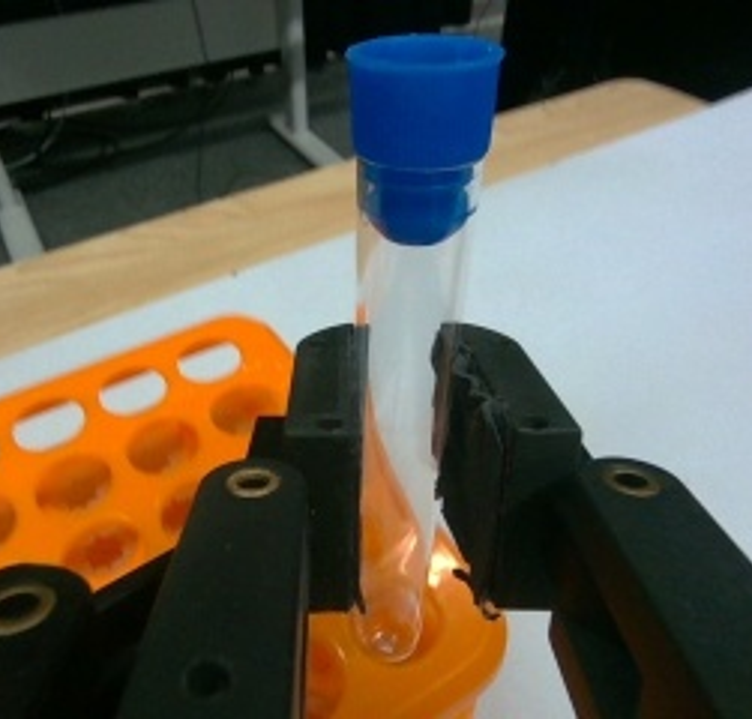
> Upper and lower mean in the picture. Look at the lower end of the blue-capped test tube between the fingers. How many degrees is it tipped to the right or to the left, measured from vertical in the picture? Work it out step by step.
Ends: lower (387, 660); upper (427, 36)
Result: To the left by 4 degrees.
